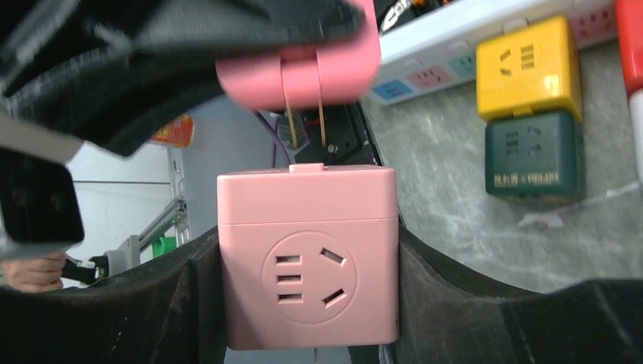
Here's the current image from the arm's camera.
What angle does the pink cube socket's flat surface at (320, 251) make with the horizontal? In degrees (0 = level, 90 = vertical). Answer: 45°
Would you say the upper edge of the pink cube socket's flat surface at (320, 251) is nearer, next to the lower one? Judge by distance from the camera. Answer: yes
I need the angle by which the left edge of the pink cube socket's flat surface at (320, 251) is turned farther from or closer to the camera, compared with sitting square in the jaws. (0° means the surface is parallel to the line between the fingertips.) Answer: 0°
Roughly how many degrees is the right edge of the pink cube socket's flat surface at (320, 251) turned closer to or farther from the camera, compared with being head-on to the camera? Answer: closer to the camera by 1°
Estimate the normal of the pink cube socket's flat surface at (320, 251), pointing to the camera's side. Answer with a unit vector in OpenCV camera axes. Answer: [-0.02, 0.09, -1.00]
